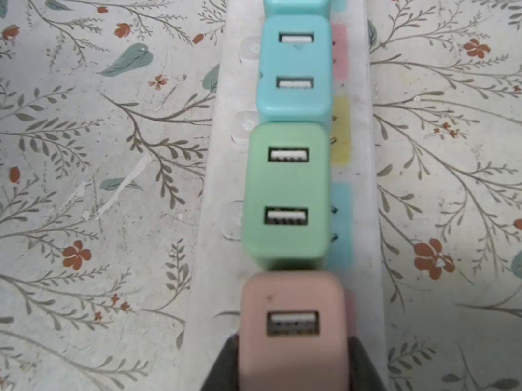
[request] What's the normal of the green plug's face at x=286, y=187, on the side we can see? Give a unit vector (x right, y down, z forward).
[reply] (-0.11, -0.37, -0.92)
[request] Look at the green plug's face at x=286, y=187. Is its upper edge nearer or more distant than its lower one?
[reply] More distant.
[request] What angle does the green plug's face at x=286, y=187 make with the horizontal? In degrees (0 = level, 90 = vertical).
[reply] 5 deg.
